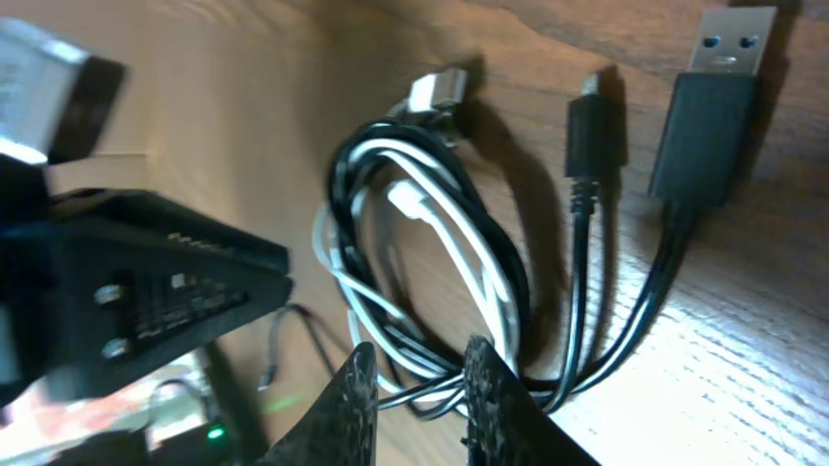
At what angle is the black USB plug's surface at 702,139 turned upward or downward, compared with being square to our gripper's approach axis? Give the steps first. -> Normal (right, down, forward): [-0.68, 0.17, -0.71]
Fingers: [0.00, -0.42, 0.91]
Result: up by 11°
